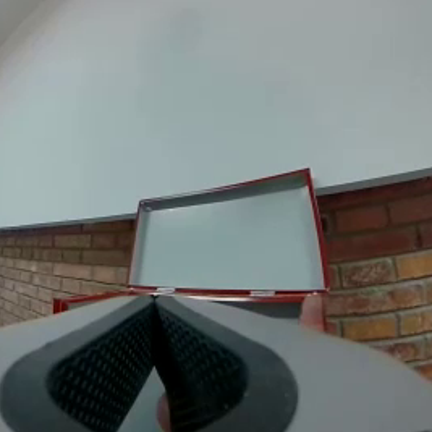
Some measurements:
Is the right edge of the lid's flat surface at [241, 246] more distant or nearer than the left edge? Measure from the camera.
Nearer.
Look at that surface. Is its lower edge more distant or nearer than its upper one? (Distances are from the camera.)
Nearer.
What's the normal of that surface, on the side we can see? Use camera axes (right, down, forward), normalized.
x=-0.37, y=-0.30, z=-0.88
